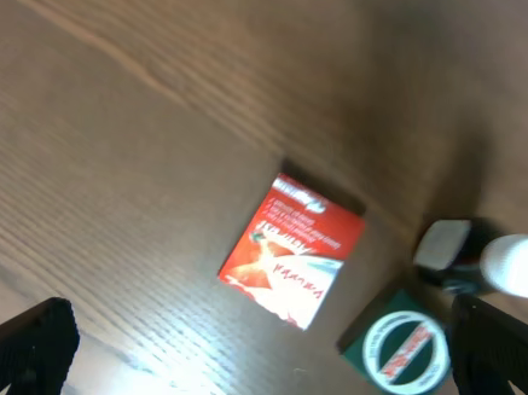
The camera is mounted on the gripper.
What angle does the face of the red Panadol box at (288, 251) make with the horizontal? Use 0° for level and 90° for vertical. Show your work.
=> Normal (right, down, forward): x=-0.04, y=-0.03, z=-1.00
Up: x=-0.01, y=-0.06, z=-1.00
Result: 3°
